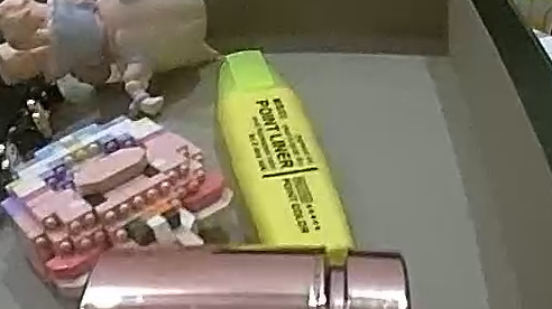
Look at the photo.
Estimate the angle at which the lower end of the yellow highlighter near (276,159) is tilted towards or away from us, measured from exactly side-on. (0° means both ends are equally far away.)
Towards by 52°
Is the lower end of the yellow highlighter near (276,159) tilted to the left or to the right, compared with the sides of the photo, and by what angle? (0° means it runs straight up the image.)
Right by 22°
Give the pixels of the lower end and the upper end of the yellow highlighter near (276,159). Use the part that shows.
(318,266) and (232,54)
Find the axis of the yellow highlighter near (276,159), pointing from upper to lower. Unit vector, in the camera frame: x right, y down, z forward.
[0.23, 0.59, -0.78]
